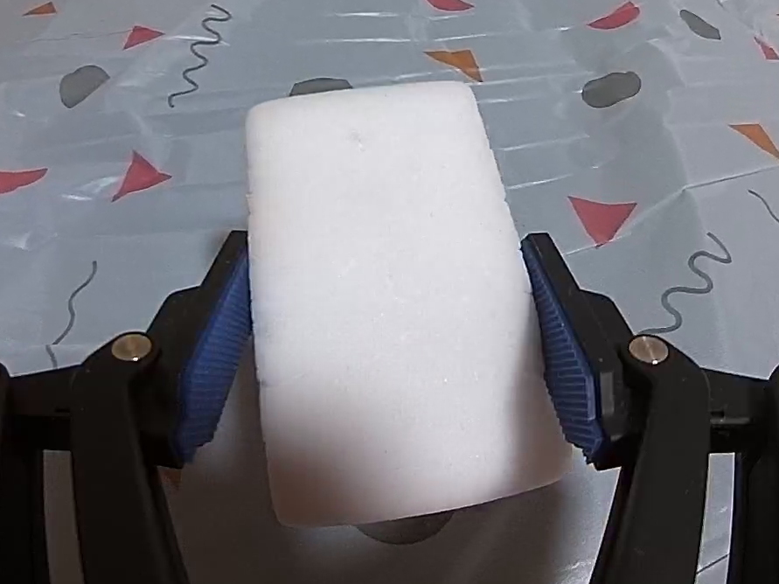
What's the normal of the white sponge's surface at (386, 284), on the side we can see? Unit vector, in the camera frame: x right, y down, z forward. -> (0.02, -0.29, -0.96)
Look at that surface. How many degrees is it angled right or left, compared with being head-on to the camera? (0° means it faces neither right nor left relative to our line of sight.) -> 1 degree right
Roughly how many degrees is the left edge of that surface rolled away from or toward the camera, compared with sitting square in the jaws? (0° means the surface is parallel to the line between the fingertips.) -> 1 degree toward
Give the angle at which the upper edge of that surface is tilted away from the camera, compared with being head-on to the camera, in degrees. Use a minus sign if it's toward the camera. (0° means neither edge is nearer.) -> 18
